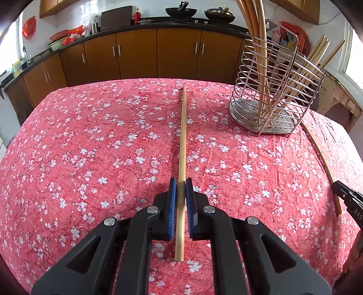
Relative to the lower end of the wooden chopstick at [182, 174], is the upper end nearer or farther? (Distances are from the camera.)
Farther.
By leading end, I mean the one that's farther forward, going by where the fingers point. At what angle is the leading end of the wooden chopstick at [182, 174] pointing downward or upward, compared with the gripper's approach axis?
35 deg up.
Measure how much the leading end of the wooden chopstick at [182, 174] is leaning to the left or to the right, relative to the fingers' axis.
3 deg right.
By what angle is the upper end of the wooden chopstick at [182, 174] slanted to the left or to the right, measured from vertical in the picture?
2 deg right.
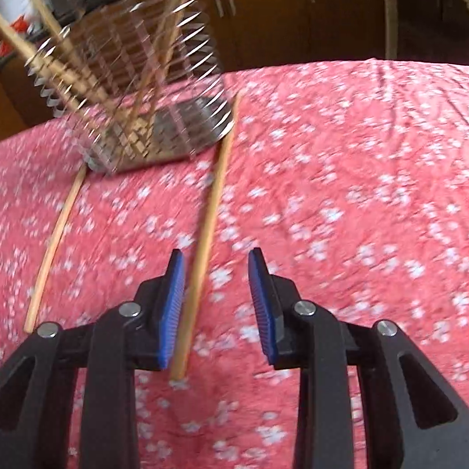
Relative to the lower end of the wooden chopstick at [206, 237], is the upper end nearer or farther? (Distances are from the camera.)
Farther.
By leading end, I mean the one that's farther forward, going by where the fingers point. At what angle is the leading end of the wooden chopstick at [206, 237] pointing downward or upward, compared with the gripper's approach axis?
37 deg up.
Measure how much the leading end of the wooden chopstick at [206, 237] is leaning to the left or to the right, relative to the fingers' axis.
13 deg right.
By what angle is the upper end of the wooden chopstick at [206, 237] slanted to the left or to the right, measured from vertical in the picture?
13 deg right.
